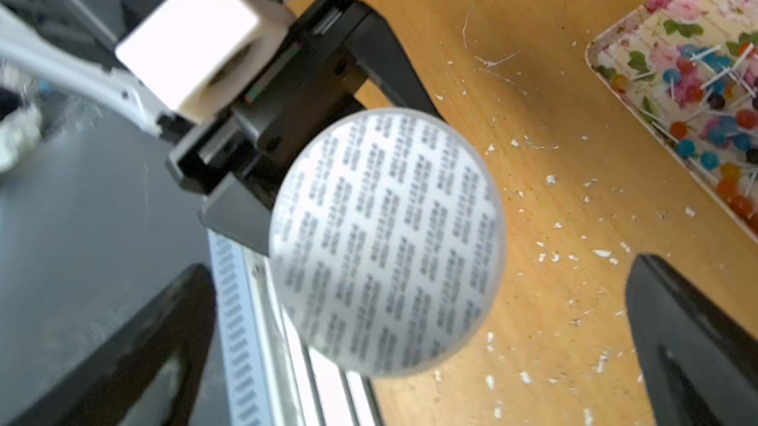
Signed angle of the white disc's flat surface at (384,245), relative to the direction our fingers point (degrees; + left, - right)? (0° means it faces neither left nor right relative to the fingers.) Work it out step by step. Normal (right, down, forward): x=-0.11, y=0.07, z=-0.99
Fingers: x=0.07, y=-0.73, z=0.68
Result: 2
